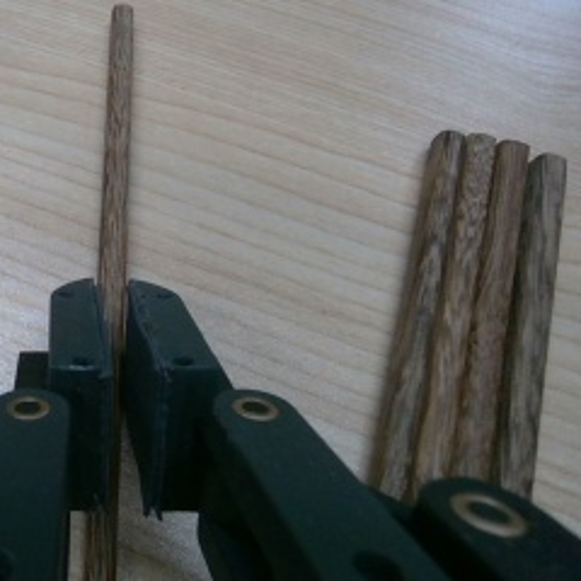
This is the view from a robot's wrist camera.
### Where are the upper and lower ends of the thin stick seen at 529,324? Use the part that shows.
549,155 and 511,491

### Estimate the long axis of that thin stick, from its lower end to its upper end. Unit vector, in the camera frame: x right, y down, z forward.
(0.25, -0.81, 0.53)

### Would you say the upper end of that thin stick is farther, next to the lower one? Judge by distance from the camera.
yep

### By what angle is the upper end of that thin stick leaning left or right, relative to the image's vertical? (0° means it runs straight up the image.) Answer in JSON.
{"direction": "right", "degrees": 6}

